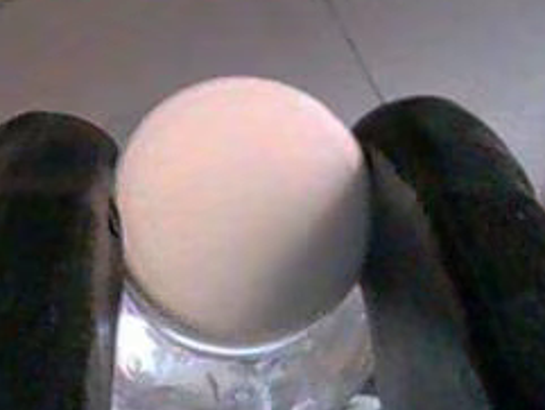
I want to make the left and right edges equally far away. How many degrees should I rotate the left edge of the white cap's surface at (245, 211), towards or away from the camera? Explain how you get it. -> Normal (right, down, forward): [0.12, -0.25, -0.96]
Result: turn it 6 deg away from the camera
